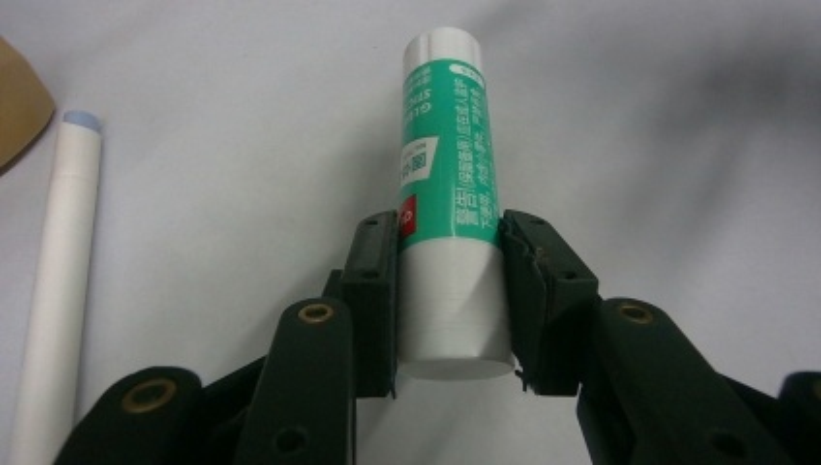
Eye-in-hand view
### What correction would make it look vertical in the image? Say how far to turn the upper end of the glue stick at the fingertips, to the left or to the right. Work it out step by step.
Ends: upper (441,28); lower (457,378)
Result: Turn it 3 degrees right

